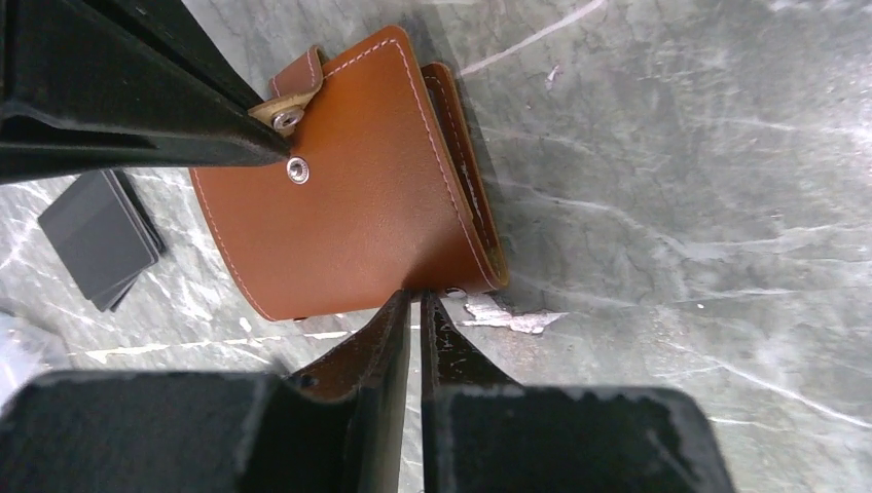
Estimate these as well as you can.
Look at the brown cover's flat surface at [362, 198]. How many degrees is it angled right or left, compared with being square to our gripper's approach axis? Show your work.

Normal (right, down, forward): x=-0.36, y=0.41, z=-0.84
Fingers: x=0.01, y=-0.77, z=0.64
Result: Left by 23°

